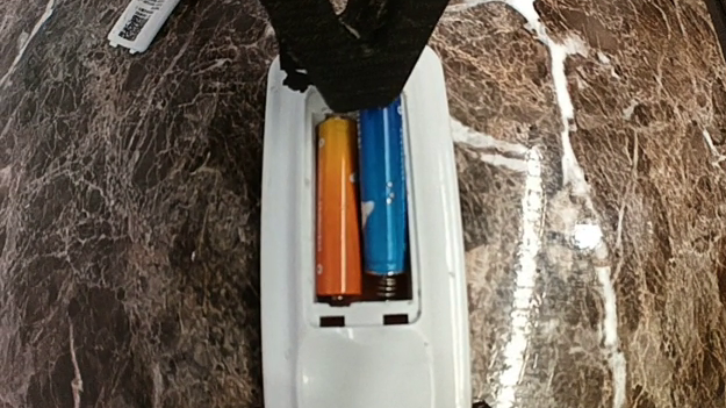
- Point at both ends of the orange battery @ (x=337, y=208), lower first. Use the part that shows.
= (x=338, y=299) and (x=338, y=117)
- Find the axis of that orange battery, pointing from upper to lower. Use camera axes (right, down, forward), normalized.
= (0.02, 0.96, -0.26)
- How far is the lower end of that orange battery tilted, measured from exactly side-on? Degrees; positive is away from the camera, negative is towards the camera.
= -15
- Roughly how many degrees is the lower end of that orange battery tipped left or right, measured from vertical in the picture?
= 0°
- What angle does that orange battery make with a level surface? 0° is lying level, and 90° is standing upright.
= 0°
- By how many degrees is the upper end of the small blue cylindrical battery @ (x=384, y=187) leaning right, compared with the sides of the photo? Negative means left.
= -2
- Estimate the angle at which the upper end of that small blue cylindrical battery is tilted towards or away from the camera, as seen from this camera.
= 13° away
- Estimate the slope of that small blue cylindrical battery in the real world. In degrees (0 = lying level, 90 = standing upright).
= 5°
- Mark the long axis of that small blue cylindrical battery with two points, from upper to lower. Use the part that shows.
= (x=381, y=99) and (x=386, y=275)
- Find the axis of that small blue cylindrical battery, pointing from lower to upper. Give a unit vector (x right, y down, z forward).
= (-0.02, -0.98, 0.17)
